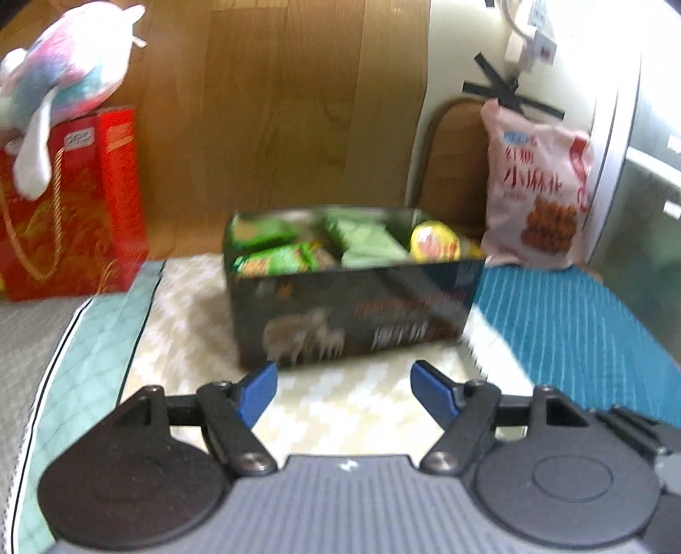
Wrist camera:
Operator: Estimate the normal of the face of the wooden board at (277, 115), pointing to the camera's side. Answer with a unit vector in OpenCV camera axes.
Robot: x=0.21, y=0.56, z=-0.80
